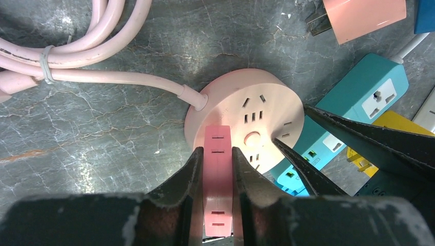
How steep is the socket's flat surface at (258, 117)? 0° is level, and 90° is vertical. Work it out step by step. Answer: Normal (right, down, forward): x=0.34, y=0.52, z=-0.78
Up: x=0.33, y=0.55, z=-0.77
Result: 2 degrees
